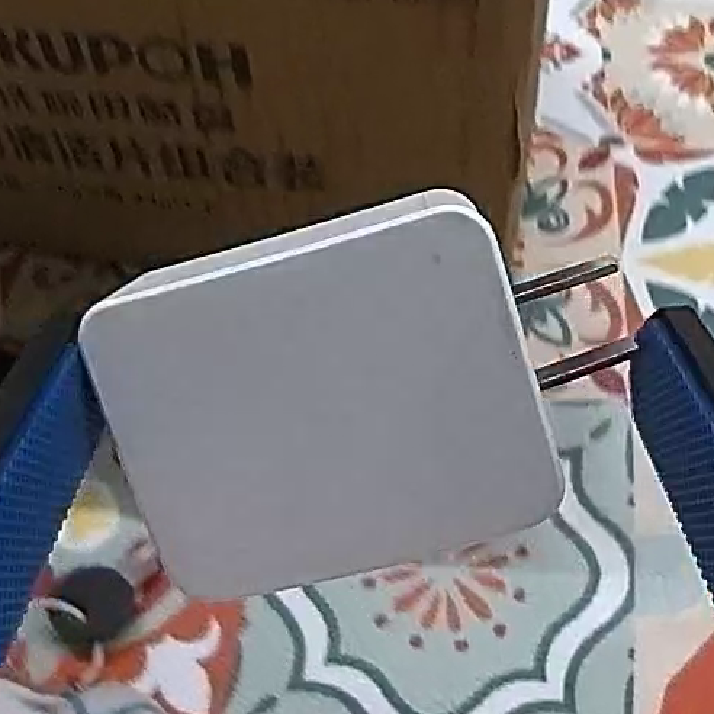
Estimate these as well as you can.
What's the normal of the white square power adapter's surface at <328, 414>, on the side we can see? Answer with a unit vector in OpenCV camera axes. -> [-0.02, 0.31, -0.95]
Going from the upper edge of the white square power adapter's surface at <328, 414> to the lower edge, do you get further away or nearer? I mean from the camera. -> Further away
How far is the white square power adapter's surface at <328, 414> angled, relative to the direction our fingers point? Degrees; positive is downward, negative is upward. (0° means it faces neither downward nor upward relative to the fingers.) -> -14
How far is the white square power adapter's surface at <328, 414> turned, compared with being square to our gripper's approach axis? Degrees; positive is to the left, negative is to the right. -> 1
